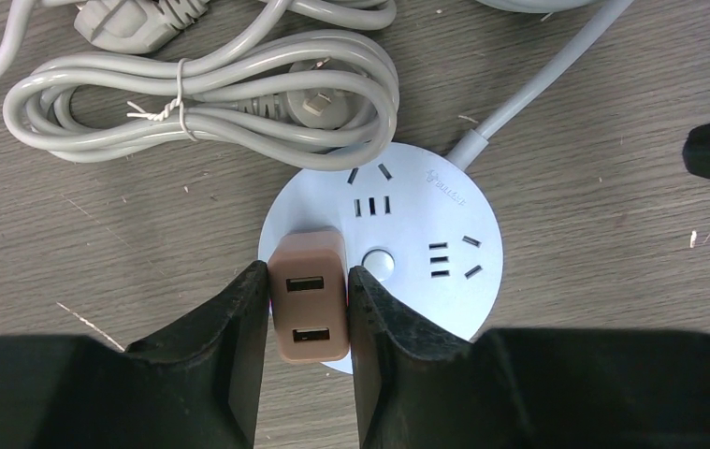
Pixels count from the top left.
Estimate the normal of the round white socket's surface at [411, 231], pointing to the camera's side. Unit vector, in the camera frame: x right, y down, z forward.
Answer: [0.02, 0.16, -0.99]
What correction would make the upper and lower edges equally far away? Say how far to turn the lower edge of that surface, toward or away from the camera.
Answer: Turn it toward the camera by 10°.
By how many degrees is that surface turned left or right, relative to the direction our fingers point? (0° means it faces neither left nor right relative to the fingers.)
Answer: Left by 6°.
